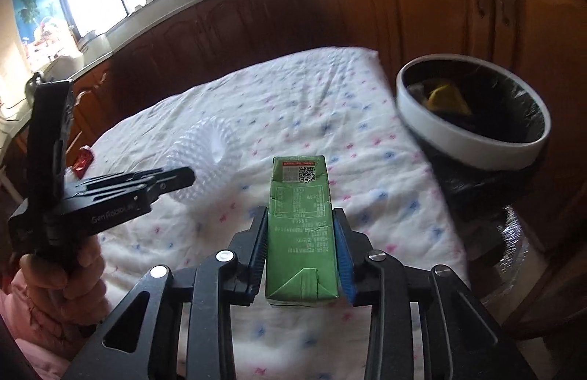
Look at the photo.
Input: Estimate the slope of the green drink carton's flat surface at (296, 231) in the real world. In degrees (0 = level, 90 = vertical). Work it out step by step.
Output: Normal (right, down, forward): [-0.06, -0.54, -0.84]
Up: [-0.28, -0.59, -0.76]
Result: 13 deg
